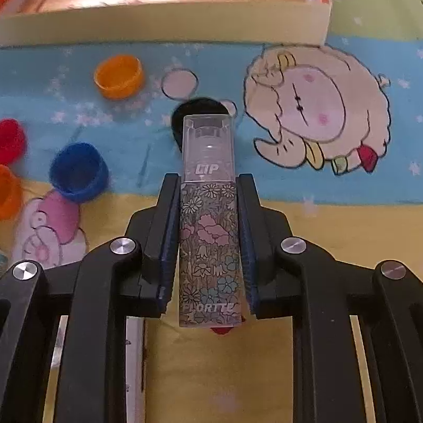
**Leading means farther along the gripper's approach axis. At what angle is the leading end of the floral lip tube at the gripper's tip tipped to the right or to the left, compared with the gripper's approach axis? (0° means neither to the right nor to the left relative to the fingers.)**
0 degrees

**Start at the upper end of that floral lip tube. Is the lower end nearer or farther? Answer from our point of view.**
Nearer

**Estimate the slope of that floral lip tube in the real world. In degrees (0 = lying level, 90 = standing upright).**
1 degree

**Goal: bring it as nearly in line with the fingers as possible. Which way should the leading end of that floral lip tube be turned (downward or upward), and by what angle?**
Turn it down by 35 degrees

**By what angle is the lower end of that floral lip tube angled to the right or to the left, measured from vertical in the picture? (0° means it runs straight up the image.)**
0 degrees

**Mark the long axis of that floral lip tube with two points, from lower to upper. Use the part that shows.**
210,327 and 210,114

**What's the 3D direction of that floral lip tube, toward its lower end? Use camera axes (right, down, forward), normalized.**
(0.00, 0.94, -0.34)

